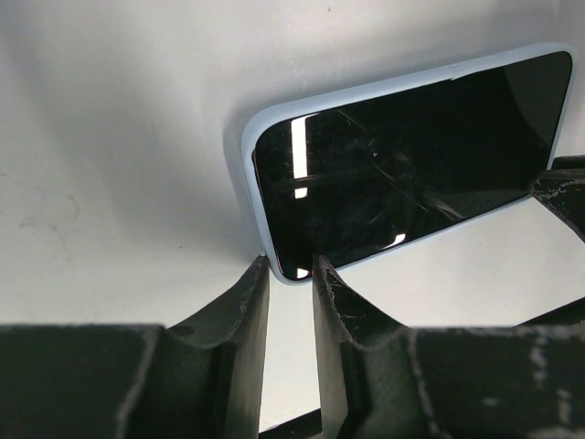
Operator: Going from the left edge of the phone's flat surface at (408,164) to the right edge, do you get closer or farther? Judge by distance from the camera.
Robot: Farther.
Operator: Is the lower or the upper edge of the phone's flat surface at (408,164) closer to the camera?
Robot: Upper.
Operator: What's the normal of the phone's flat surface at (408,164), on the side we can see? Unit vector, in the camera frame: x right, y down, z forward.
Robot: [0.35, 0.47, -0.81]
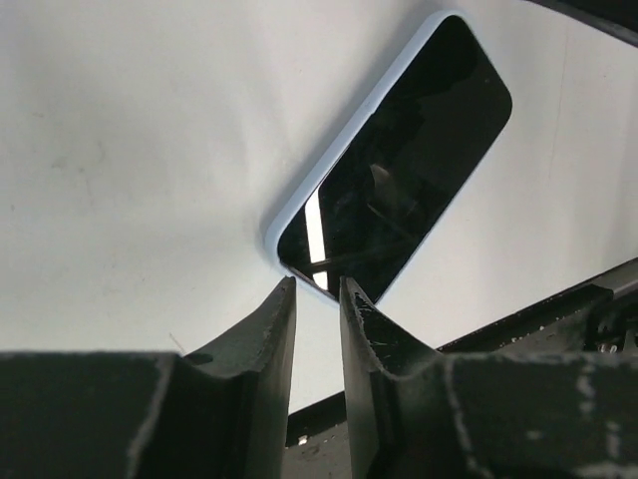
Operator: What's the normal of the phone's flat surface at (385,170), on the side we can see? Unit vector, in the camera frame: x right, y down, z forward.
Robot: [0.45, 0.29, -0.85]
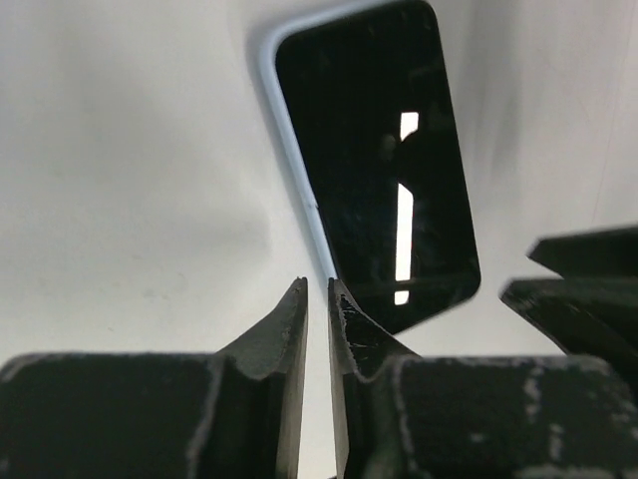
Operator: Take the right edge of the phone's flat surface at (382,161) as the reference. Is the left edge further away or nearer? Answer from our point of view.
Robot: Nearer.
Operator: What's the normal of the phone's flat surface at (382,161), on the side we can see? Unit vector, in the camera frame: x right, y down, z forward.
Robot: [0.34, 0.28, -0.90]
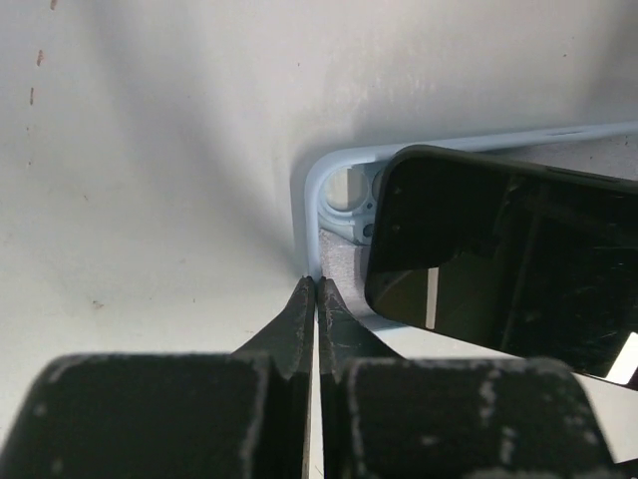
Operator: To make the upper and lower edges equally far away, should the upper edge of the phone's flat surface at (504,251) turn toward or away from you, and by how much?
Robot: Turn it 26 deg away from me.
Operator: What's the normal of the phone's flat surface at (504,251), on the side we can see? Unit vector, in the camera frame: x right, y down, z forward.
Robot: [-0.30, 0.41, -0.86]
